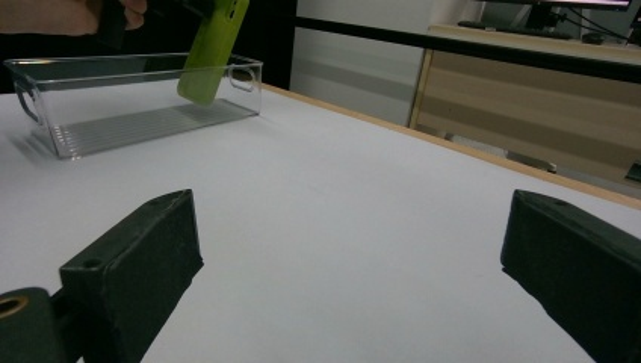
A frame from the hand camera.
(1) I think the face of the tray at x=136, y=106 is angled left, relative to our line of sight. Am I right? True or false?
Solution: false
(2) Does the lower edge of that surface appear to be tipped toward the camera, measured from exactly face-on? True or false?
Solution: false
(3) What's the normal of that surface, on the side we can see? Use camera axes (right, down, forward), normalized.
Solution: x=0.78, y=0.40, z=-0.48
